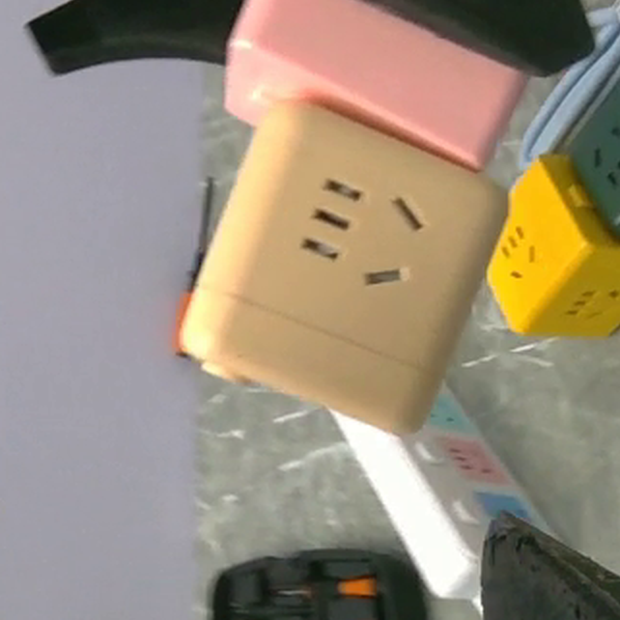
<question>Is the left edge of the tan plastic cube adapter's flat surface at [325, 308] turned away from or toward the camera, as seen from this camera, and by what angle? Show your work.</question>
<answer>Normal (right, down, forward): x=0.15, y=0.00, z=-0.99
Result: 10° toward</answer>
